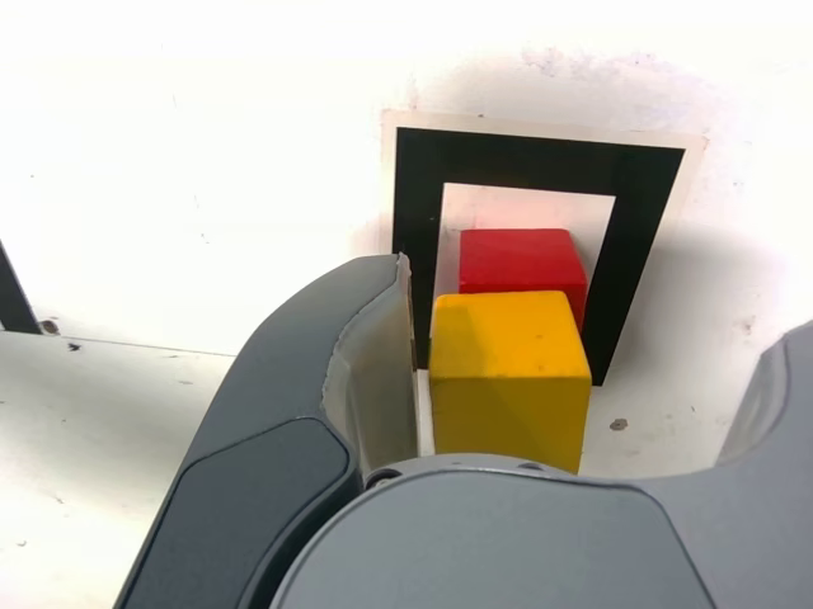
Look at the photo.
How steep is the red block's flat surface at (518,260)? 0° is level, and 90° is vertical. 88°.
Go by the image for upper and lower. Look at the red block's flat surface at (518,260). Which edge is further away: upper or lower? The upper edge.
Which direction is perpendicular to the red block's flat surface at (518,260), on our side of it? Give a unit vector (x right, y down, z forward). x=-0.07, y=-0.82, z=-0.56
